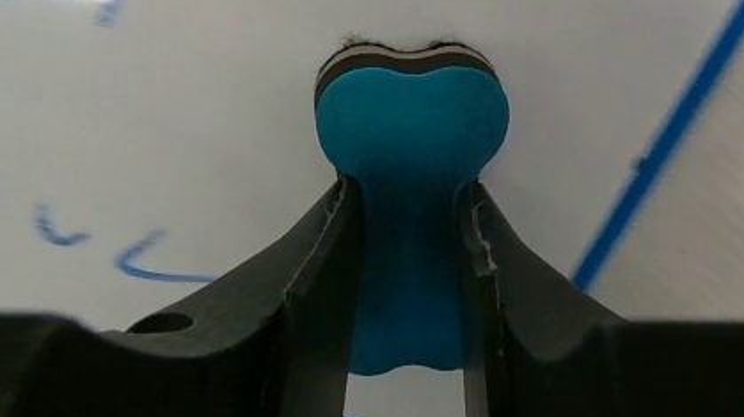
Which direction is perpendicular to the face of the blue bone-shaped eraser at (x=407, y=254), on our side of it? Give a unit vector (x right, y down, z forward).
[0.04, 0.52, -0.85]
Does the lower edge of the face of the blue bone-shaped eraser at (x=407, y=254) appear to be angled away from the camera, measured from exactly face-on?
Yes.
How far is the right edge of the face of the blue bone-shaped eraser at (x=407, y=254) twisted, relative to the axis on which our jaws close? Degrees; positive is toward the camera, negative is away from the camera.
-7
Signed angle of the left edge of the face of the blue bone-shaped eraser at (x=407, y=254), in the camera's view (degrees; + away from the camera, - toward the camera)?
-6
